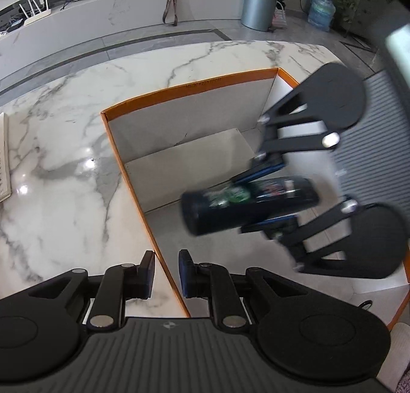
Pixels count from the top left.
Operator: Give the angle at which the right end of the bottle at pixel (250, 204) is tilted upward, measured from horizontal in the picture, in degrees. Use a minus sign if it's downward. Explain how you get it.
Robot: Ends: right (316, 188); left (182, 218)
Result: 13
